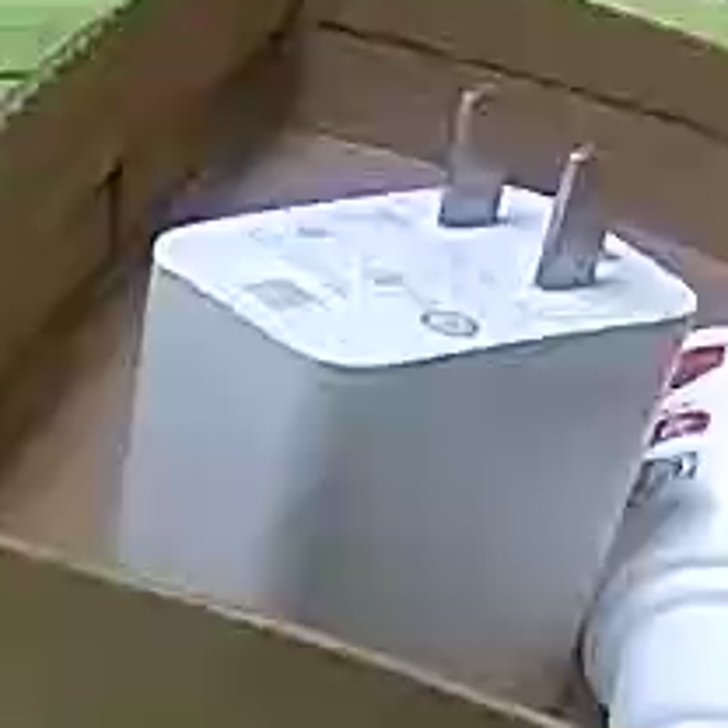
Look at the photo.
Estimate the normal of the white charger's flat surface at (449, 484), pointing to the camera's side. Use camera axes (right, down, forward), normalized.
(0.58, 0.49, -0.65)
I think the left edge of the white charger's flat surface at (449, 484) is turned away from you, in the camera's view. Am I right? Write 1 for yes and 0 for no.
0
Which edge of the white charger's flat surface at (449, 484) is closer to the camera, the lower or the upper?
the upper edge
